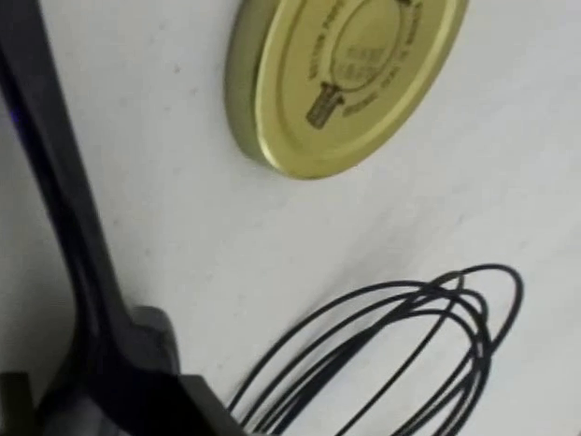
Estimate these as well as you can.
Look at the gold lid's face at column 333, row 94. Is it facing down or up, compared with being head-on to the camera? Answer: Down
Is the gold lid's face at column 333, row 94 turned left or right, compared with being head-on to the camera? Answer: Right
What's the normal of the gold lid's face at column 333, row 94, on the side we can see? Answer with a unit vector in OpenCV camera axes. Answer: (0.71, 0.39, -0.58)
